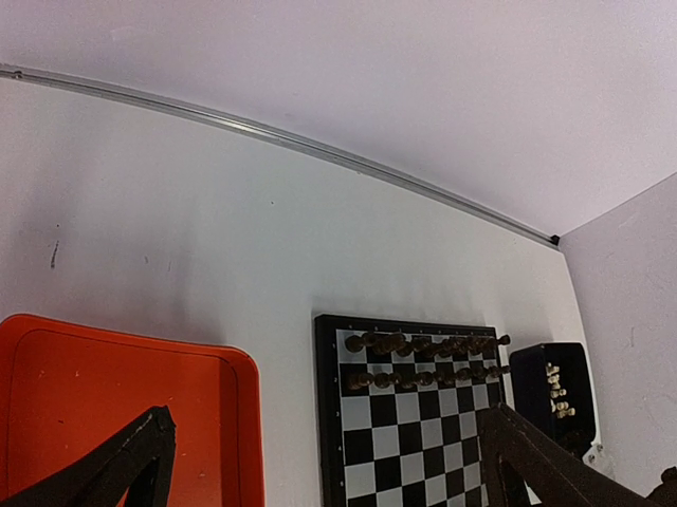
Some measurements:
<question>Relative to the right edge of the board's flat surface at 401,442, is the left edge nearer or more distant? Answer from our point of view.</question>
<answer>nearer</answer>
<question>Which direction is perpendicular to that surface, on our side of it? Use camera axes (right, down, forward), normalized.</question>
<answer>[0.52, -0.40, -0.76]</answer>
